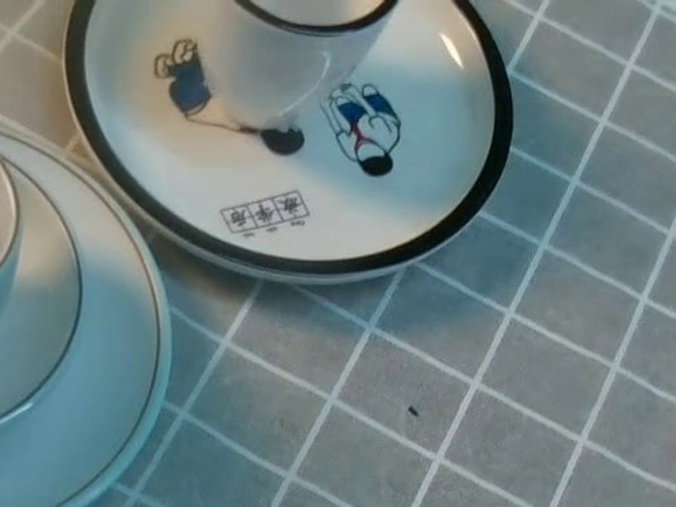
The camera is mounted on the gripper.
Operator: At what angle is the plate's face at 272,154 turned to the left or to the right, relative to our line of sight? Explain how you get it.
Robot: Normal (right, down, forward): (0.27, -0.52, -0.81)
Result: Right by 16°
